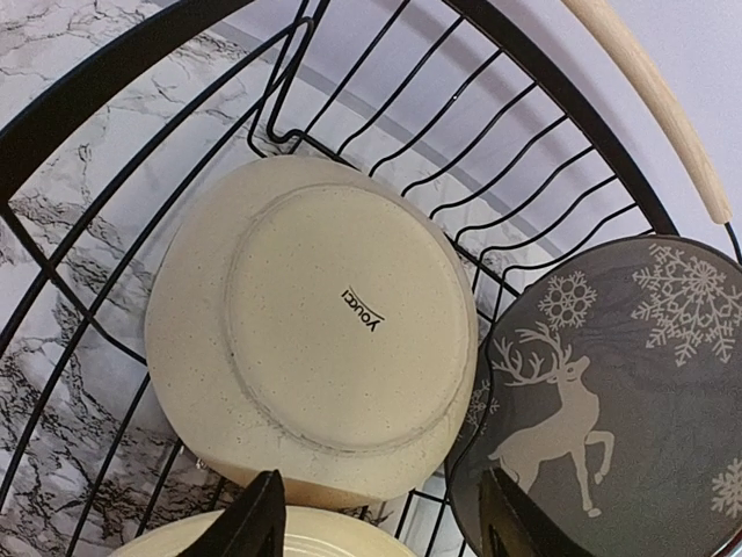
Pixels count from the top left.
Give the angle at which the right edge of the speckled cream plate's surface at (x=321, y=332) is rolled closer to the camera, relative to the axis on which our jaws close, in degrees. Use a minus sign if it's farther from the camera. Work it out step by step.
Normal (right, down, forward): (0.48, -0.30, -0.82)
Line between the fingertips: (1.00, -0.02, -0.03)
Result: -31
